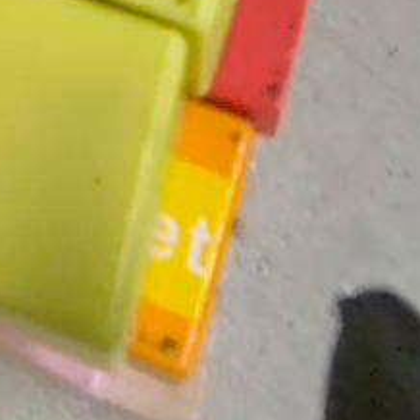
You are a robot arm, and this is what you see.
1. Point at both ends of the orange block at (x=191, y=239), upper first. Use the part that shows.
(x=220, y=109) and (x=161, y=376)
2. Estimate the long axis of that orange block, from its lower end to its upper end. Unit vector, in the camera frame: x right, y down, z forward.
x=0.27, y=-0.94, z=0.22
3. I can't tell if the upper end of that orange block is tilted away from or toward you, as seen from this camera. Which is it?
Away
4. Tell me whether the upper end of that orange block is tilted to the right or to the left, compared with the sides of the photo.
Right
